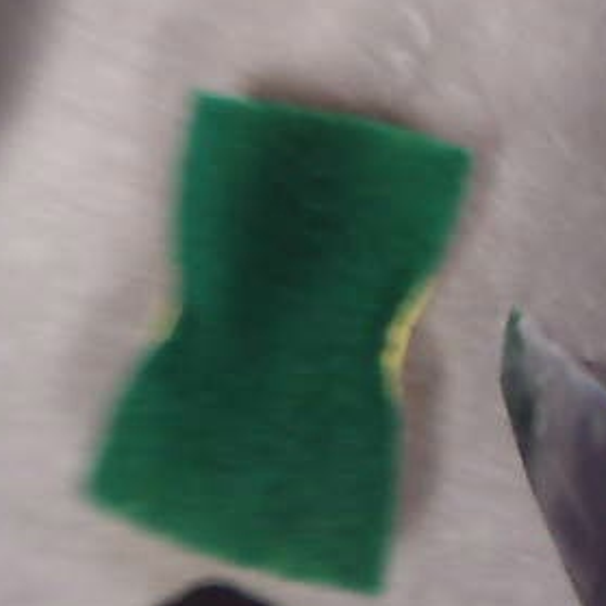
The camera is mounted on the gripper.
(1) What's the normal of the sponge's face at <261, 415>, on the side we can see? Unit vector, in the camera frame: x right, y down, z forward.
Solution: x=0.04, y=-0.13, z=-0.99
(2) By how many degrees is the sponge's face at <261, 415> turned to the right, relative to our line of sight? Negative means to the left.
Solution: 0
